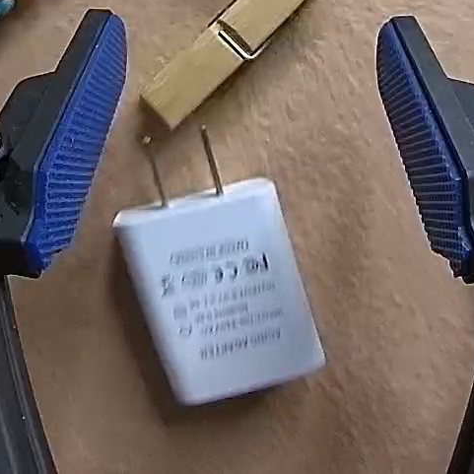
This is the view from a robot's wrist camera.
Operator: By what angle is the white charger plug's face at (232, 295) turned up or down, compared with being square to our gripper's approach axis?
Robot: 42° up
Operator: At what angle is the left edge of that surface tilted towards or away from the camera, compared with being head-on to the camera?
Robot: 7° towards
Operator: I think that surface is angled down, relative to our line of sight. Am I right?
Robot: Yes
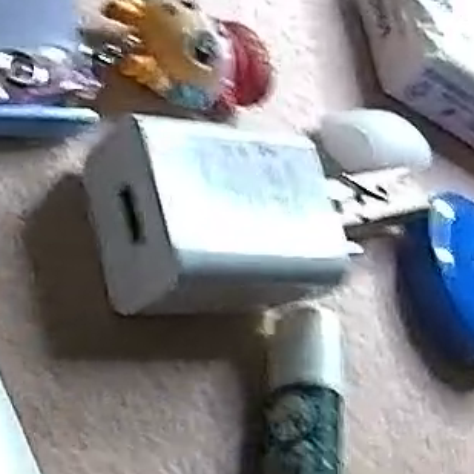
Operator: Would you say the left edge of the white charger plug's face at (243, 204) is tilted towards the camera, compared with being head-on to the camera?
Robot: Yes
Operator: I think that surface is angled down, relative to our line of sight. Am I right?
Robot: No
